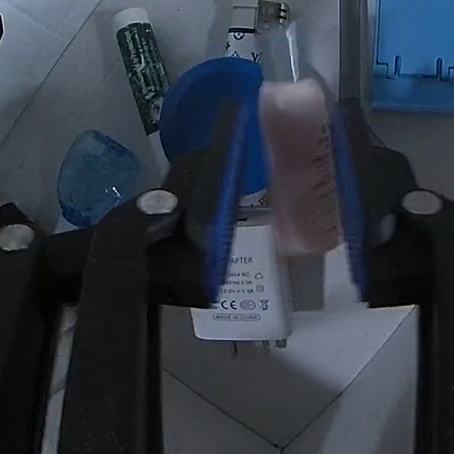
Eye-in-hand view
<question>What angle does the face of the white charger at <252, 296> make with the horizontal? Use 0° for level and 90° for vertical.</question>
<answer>12°</answer>
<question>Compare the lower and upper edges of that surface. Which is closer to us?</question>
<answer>upper</answer>
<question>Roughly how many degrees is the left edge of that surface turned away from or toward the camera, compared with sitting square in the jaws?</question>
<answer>away by 3°</answer>
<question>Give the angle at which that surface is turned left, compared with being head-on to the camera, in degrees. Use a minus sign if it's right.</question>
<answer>8</answer>
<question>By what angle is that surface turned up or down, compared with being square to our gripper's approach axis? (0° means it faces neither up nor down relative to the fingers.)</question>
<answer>up by 24°</answer>
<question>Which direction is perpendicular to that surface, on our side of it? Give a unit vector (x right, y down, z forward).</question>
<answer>x=-0.18, y=0.34, z=-0.92</answer>
